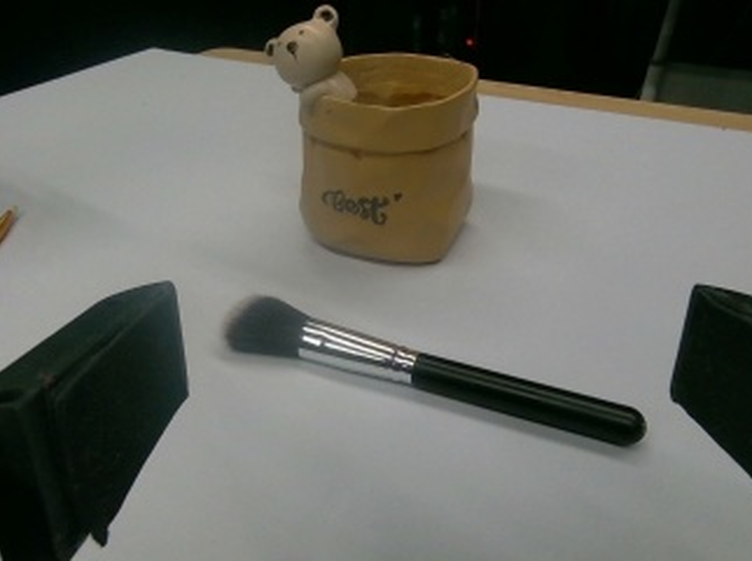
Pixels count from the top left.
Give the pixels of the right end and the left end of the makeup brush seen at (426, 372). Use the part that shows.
(644, 434) and (230, 315)
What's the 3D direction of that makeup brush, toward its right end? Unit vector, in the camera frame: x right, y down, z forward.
[0.91, 0.21, -0.35]
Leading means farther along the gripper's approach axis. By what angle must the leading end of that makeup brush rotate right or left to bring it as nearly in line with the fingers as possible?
Turn it 67° right.
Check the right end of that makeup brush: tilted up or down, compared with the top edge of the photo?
Down.
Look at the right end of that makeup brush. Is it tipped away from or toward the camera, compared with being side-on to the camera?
Toward the camera.
